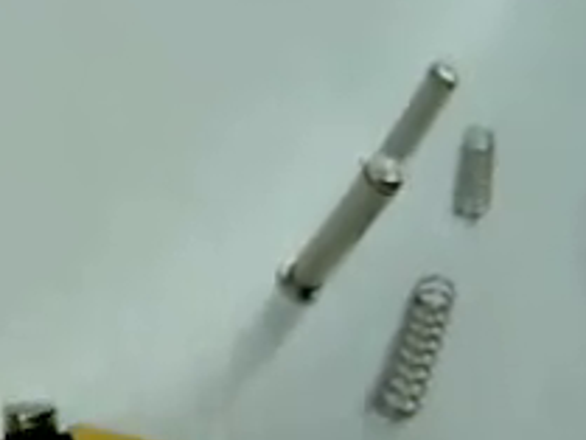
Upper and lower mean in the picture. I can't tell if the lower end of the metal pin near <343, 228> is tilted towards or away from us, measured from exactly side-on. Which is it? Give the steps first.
Ends: lower <288, 294>; upper <395, 160>
Axis, upper to lower (right, down, forward): x=-0.42, y=0.57, z=0.70
Result: away

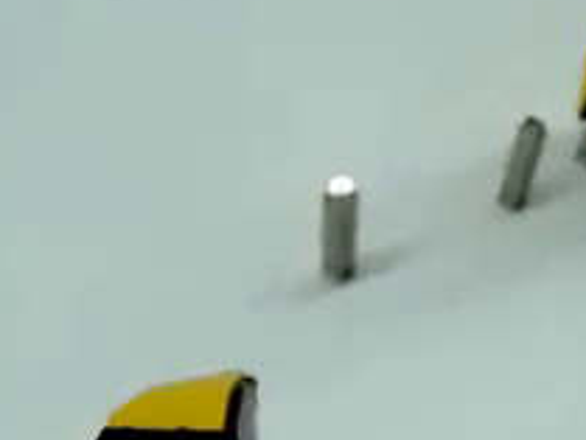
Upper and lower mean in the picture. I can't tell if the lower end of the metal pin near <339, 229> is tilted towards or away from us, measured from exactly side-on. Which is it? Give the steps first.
Ends: lower <337, 281>; upper <342, 177>
Axis, upper to lower (right, down, forward): x=0.01, y=0.69, z=0.73
Result: away

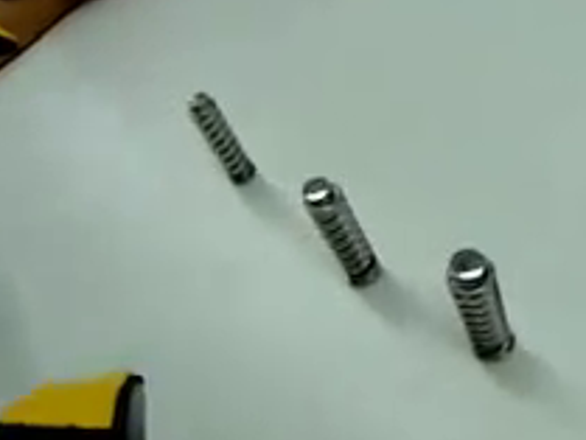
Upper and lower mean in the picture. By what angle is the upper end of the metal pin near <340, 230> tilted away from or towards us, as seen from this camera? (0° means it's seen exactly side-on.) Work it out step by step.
Ends: upper <311, 179>; lower <370, 280>
Axis, lower to upper (right, down, forward): x=-0.40, y=-0.63, z=-0.67
Result: towards by 46°

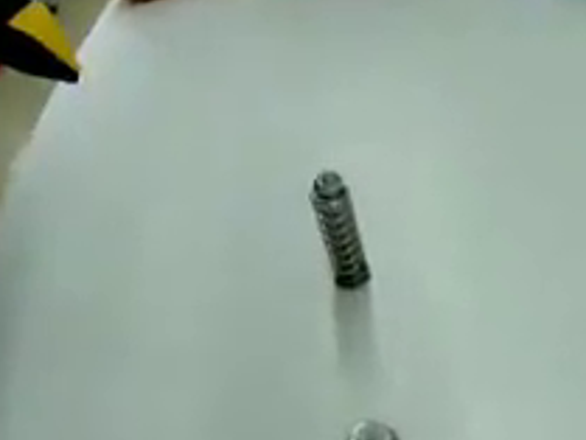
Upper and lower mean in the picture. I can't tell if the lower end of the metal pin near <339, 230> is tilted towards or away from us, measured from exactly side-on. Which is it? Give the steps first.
Ends: lower <356, 287>; upper <322, 172>
Axis, upper to lower (right, down, forward): x=0.27, y=0.69, z=0.67
Result: away

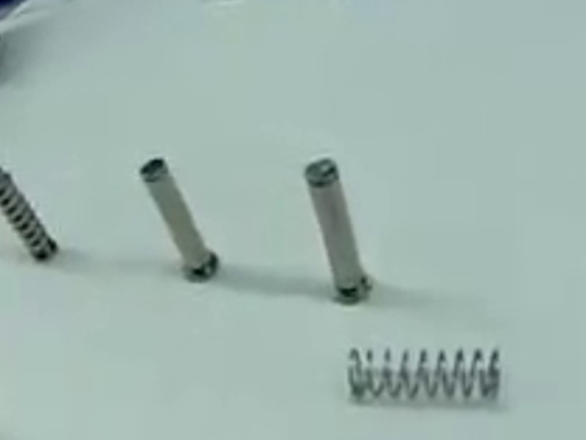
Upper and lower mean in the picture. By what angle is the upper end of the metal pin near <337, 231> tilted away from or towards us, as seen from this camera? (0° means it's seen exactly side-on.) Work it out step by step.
Ends: upper <316, 160>; lower <355, 301>
Axis, lower to upper (right, down, forward): x=-0.26, y=-0.74, z=-0.62
Result: towards by 41°

